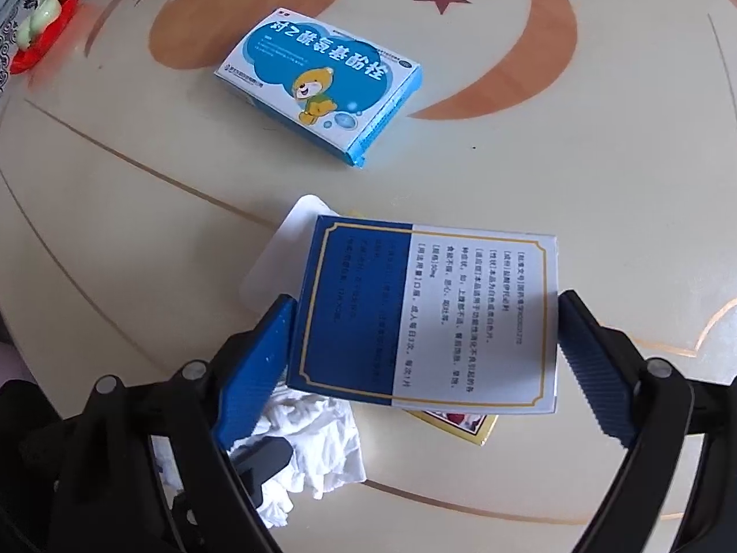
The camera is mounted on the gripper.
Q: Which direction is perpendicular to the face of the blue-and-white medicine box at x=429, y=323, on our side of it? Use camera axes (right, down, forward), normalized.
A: [-0.15, -0.30, -0.94]
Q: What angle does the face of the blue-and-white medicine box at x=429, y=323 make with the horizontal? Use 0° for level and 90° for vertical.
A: 9 degrees.
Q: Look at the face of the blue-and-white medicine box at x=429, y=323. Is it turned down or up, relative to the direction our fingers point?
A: Up.
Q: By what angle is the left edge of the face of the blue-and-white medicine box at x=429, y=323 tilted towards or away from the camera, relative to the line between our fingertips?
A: 0 degrees.
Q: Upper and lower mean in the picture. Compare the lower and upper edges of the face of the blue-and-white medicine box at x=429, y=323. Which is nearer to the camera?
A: Lower.
